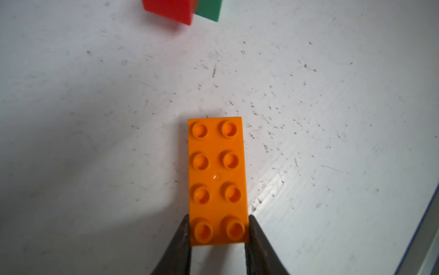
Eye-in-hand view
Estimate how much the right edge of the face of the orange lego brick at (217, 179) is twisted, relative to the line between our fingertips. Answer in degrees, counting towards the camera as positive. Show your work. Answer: Normal (right, down, forward): x=0.06, y=-0.16, z=-0.98
Line between the fingertips: x=1.00, y=0.00, z=0.00
Result: -3
